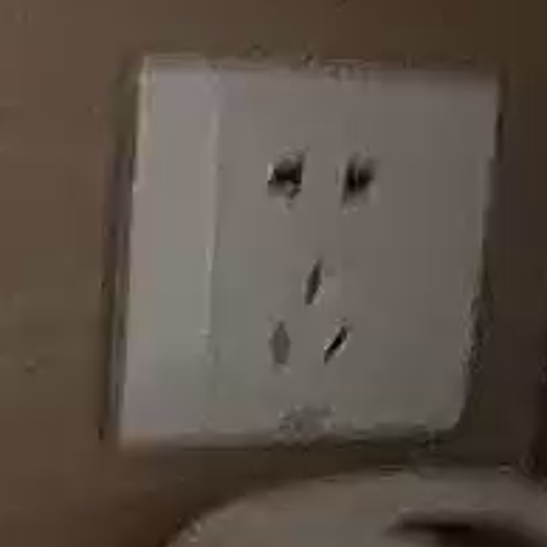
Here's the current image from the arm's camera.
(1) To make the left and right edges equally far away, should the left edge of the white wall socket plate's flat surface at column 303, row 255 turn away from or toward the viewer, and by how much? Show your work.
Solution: Normal (right, down, forward): [0.45, 0.14, -0.88]
Result: Turn it away from the viewer by 28°
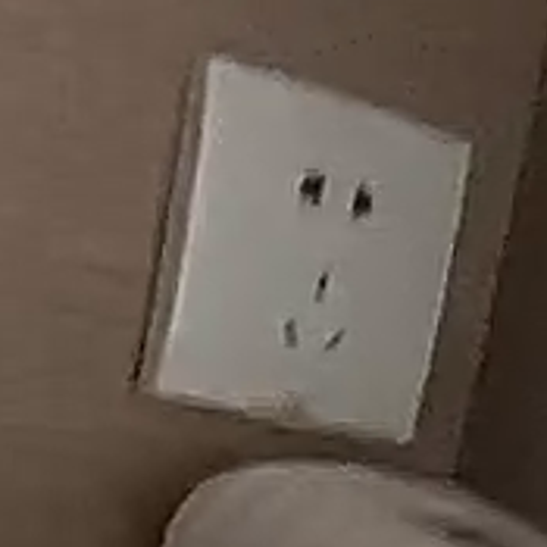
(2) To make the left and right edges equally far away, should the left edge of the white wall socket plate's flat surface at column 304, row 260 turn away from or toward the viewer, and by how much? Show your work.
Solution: Normal (right, down, forward): [0.65, 0.18, -0.74]
Result: Turn it away from the viewer by 42°
